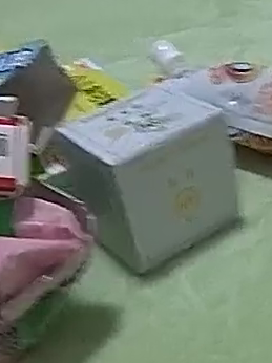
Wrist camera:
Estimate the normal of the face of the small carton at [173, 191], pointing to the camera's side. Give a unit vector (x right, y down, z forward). x=0.52, y=0.29, z=-0.80
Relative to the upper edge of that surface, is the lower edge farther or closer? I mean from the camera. Farther.
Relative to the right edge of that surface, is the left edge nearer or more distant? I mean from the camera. Nearer.
